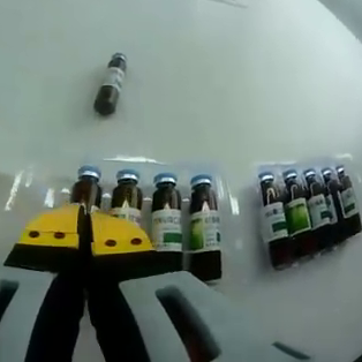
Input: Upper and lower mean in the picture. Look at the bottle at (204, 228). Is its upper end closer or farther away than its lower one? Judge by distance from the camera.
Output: Farther away.
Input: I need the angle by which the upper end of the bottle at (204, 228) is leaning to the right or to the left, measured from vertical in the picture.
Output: Left by 3°.
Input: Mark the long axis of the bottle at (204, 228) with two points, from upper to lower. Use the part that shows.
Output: (199, 174) and (205, 281)
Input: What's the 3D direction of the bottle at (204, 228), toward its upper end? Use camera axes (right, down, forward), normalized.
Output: [-0.09, -0.90, 0.44]
